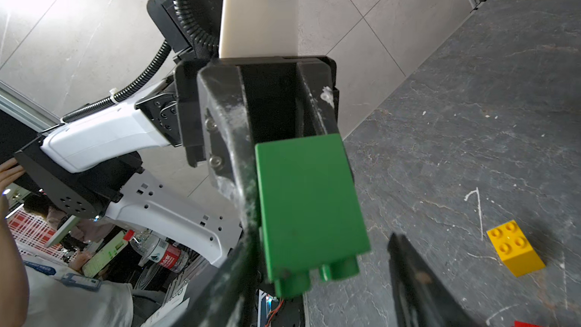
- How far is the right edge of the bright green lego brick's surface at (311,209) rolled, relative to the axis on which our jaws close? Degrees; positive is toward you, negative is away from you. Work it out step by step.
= Normal (right, down, forward): x=-0.04, y=-0.34, z=-0.94
Line between the fingertips: x=0.99, y=0.02, z=-0.14
Result: -5
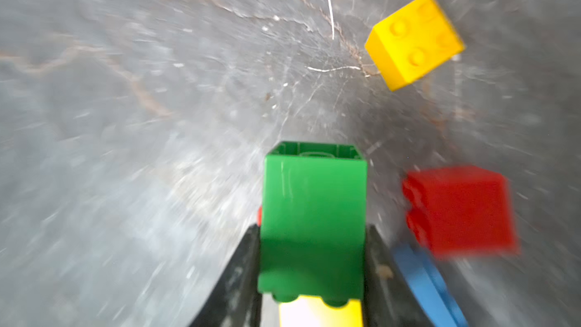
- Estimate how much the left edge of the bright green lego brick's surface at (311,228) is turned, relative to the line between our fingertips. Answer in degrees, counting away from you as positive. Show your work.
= Normal (right, down, forward): x=-0.12, y=0.19, z=-0.98
Line between the fingertips: x=1.00, y=0.02, z=-0.09
Result: 1
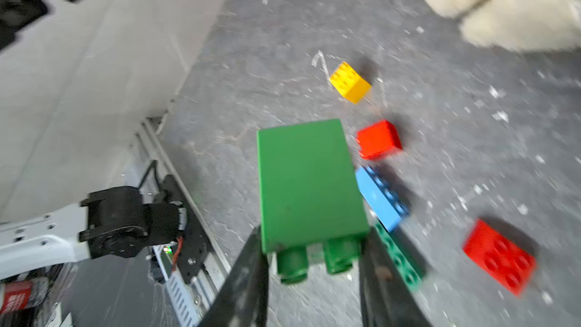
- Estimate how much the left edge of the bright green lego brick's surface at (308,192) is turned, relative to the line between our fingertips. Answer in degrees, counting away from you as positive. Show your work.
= Normal (right, down, forward): x=-0.08, y=-0.39, z=-0.92
Line between the fingertips: x=0.99, y=0.02, z=-0.10
Result: 0
